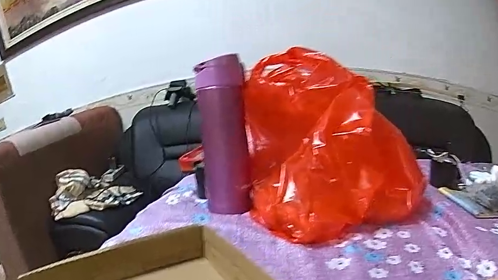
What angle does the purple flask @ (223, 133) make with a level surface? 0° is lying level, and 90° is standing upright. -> 81 degrees.
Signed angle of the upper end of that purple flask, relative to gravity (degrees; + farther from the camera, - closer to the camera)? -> 8
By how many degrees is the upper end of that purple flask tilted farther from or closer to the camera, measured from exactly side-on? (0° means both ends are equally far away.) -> 1 degree closer to the camera.
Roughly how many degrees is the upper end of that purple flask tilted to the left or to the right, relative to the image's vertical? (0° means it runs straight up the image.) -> 3 degrees to the left.
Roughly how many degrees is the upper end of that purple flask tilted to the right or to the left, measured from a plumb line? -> 4 degrees to the right.
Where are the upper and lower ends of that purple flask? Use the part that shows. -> (218, 54) and (226, 213)
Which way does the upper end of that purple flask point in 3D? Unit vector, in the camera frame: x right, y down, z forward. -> (-0.01, -1.00, -0.03)
